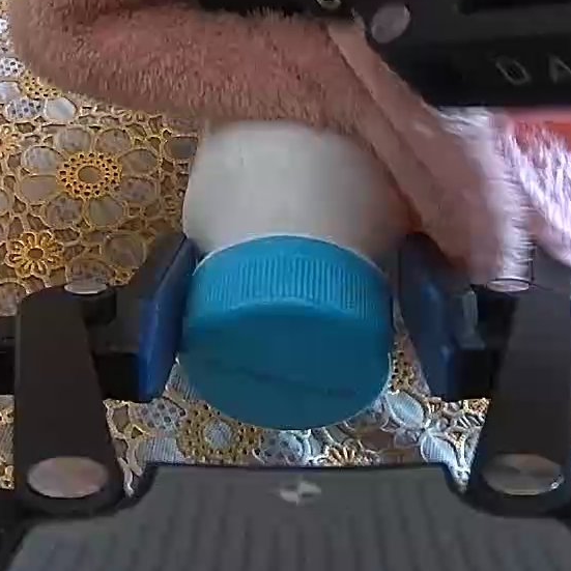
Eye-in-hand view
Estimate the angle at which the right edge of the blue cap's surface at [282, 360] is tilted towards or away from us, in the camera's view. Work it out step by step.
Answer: Normal (right, down, forward): [-0.06, 0.71, -0.70]
Result: 5° towards us.
